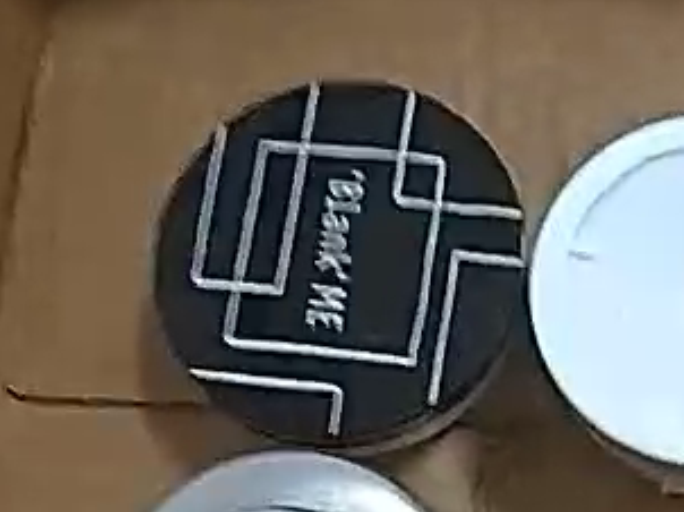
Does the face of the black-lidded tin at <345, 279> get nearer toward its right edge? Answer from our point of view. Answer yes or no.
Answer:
Yes.
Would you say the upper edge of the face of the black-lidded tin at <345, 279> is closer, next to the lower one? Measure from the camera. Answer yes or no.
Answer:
No.
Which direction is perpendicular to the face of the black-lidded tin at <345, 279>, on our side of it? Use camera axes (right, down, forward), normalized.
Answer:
(-0.16, -0.30, -0.94)
